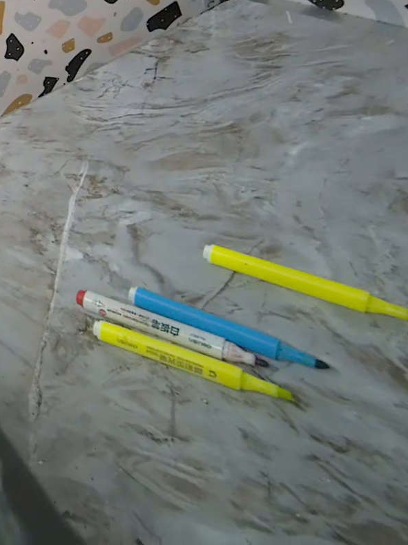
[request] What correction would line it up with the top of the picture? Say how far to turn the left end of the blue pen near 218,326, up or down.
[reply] turn it 21° down
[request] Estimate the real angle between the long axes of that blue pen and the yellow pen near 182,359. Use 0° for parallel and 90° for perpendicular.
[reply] 6°
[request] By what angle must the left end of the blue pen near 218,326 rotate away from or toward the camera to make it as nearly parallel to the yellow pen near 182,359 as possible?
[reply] turn it 3° toward the camera
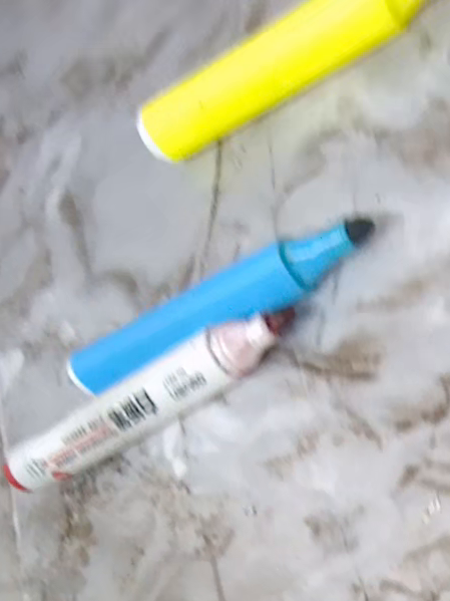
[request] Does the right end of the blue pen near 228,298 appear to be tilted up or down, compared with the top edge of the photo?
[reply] up
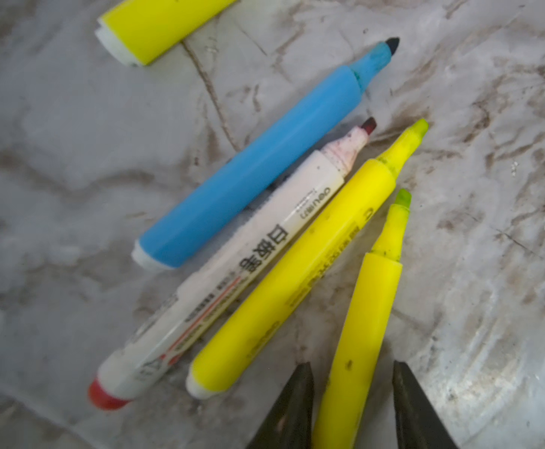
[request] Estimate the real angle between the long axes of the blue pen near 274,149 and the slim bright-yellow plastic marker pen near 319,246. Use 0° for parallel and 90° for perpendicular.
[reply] 6°
